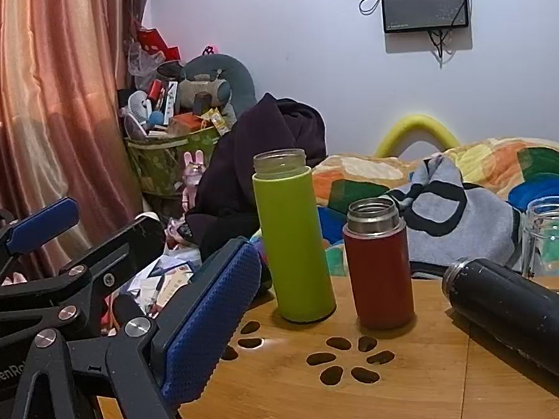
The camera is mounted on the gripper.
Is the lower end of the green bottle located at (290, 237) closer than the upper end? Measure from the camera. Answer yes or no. no
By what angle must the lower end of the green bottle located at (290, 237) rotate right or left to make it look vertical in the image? turn it left by 13 degrees
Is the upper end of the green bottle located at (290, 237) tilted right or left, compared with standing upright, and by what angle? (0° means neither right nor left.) left by 2 degrees
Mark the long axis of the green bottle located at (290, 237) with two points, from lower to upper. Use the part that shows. (312, 321) and (274, 151)
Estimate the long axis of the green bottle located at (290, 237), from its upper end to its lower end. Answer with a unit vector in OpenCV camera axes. [0.19, 0.94, 0.28]
